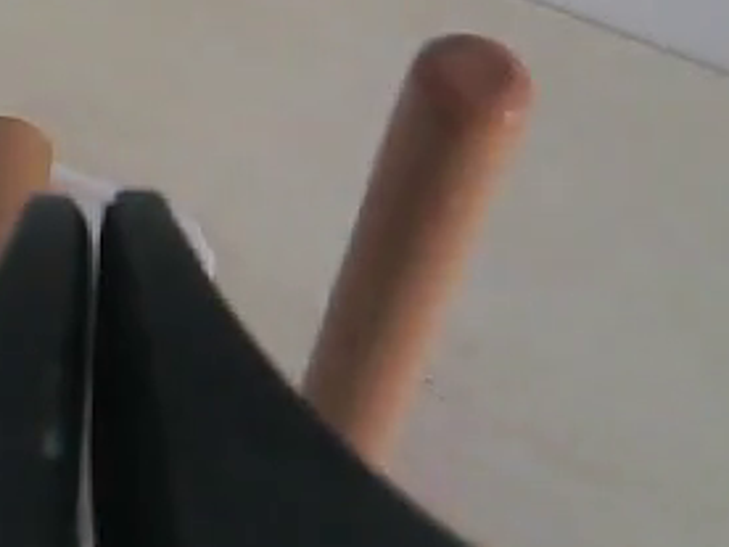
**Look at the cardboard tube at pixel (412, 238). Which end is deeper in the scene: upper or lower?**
the lower end

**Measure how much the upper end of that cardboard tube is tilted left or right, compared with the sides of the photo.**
19 deg right

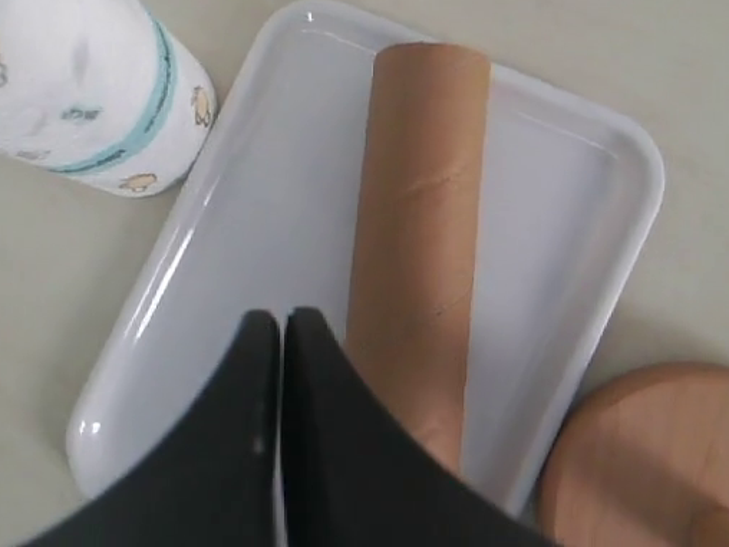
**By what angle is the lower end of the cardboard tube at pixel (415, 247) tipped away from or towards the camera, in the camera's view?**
3 deg towards the camera

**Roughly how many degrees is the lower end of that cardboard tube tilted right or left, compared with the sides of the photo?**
3 deg left

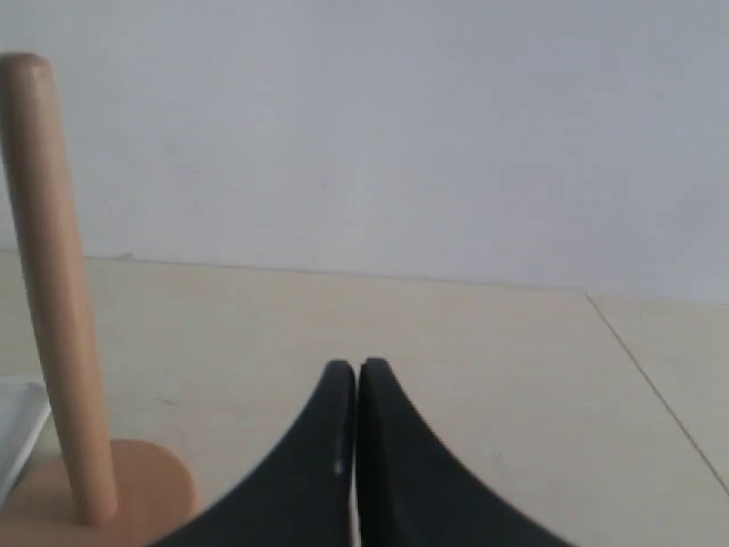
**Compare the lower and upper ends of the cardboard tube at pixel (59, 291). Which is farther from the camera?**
the lower end

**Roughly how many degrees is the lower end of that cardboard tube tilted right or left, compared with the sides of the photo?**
9 deg right

